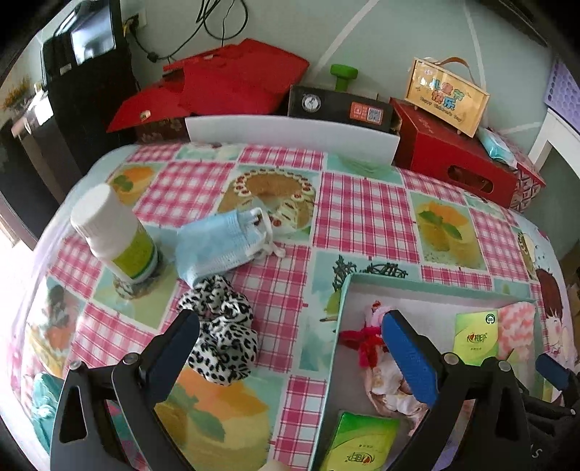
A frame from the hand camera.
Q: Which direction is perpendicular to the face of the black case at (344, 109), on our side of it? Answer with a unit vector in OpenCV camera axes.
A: [-0.04, 0.54, -0.84]
